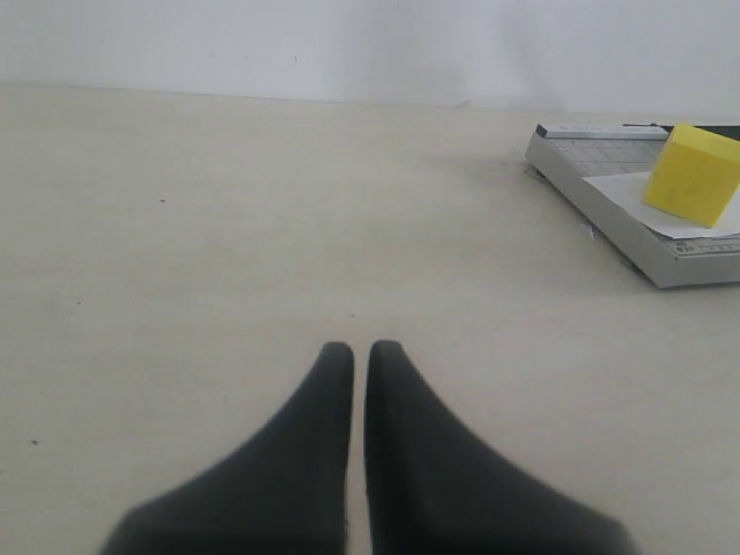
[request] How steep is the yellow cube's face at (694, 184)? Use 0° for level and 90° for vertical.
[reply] 89°
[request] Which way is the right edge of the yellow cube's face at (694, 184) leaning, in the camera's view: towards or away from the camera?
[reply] towards the camera
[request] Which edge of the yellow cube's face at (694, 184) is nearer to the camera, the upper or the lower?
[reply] the upper edge
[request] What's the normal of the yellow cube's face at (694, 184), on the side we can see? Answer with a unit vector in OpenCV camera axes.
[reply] (-0.62, 0.39, -0.68)
